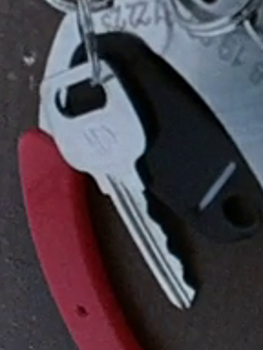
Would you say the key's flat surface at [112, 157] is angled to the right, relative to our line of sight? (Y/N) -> N
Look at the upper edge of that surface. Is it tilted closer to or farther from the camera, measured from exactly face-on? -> Closer.
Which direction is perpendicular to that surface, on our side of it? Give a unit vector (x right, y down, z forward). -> [-0.56, 0.41, -0.72]
